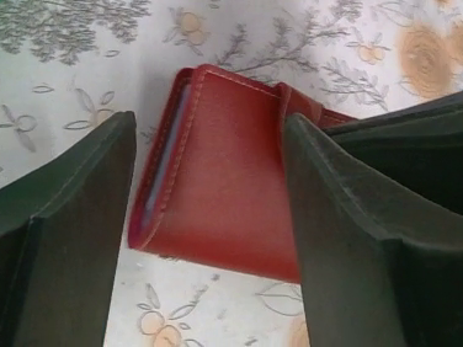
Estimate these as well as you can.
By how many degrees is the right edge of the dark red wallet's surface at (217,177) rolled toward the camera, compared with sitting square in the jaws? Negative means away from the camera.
-24

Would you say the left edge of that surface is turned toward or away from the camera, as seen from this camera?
toward

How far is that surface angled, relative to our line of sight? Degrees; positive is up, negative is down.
-3

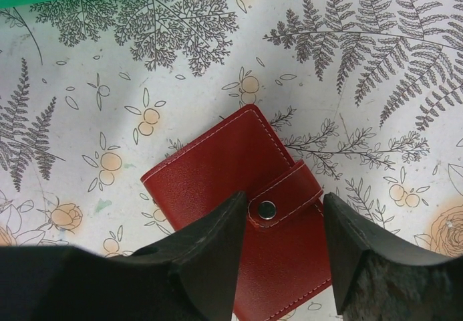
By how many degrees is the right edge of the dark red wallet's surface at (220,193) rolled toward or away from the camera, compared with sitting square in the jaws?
0°

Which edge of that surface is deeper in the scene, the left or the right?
left

